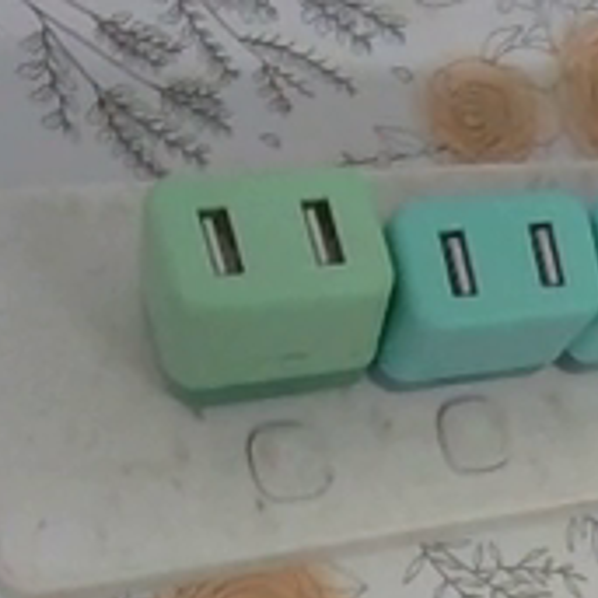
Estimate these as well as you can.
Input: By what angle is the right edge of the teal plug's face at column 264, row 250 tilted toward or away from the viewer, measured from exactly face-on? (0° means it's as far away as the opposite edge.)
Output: away by 7 deg
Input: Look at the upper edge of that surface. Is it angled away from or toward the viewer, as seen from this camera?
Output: away
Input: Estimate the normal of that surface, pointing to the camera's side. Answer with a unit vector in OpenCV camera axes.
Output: x=0.12, y=-0.40, z=-0.91
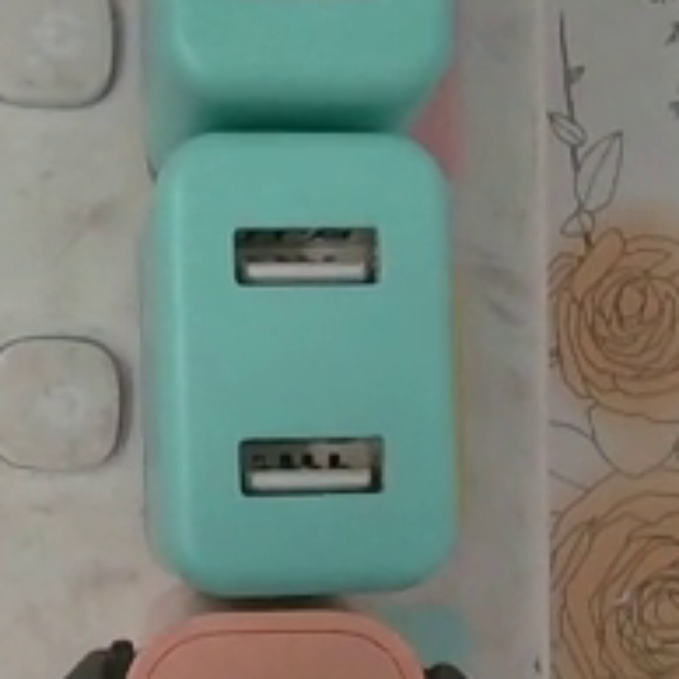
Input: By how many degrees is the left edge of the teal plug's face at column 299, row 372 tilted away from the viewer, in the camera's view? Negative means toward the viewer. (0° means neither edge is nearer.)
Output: -7
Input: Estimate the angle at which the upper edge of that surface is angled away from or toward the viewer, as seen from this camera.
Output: away by 4 deg
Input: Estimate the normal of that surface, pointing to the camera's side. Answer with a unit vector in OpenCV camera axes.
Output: x=0.15, y=-0.10, z=-0.98
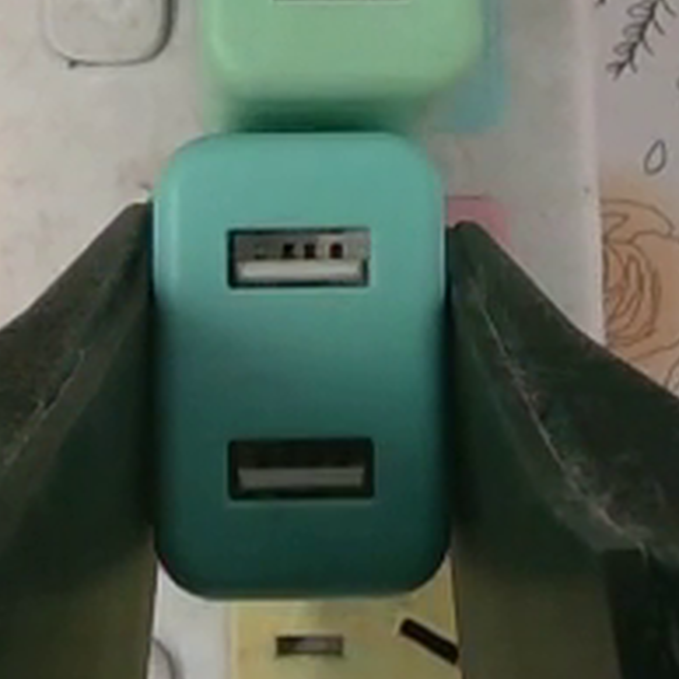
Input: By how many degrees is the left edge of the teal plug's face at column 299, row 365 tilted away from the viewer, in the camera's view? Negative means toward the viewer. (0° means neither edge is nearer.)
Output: 2
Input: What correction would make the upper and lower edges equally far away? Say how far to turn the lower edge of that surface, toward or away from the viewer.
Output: turn it toward the viewer by 5 deg
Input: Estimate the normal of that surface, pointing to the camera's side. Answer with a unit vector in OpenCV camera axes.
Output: x=-0.01, y=0.08, z=-1.00
